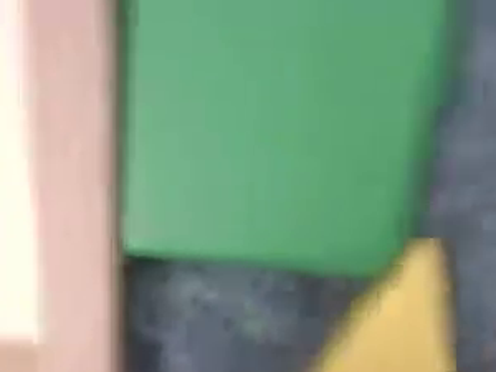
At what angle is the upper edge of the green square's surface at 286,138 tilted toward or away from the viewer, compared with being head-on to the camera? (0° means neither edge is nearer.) Toward by 6°
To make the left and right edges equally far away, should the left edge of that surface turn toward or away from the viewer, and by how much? Turn it toward the viewer by 1°
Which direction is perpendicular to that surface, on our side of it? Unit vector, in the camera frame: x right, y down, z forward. x=-0.06, y=0.17, z=-0.98
